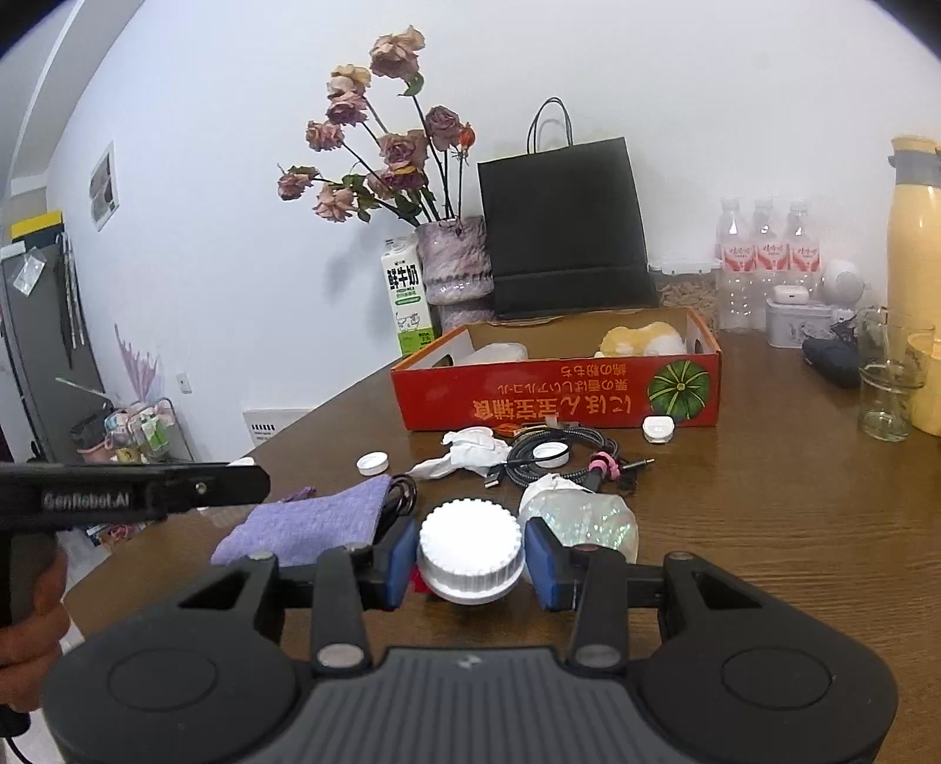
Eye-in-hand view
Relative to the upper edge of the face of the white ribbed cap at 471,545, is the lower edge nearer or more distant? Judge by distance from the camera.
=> Nearer.
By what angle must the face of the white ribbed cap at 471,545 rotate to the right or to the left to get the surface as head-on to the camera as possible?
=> Turn it 2° right.
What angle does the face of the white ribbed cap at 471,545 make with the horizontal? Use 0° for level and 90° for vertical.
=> 16°.
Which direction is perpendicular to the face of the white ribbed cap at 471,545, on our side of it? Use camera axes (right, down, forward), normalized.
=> x=-0.03, y=-0.86, z=-0.52
